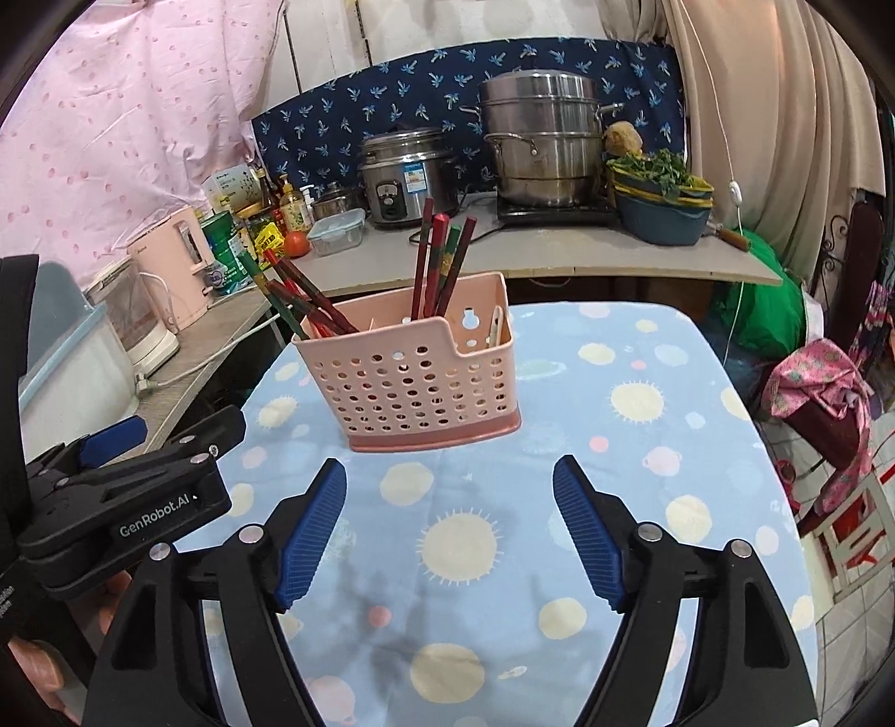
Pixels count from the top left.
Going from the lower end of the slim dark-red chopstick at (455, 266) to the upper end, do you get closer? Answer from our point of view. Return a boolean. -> True
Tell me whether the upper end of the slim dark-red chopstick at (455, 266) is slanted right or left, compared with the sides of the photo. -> Right.
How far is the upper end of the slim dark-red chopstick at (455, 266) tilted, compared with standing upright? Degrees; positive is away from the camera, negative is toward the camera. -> -5
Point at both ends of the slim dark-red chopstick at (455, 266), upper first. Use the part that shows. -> (473, 217) and (438, 316)
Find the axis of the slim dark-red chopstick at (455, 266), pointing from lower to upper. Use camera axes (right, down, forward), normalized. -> [0.28, -0.72, -0.64]
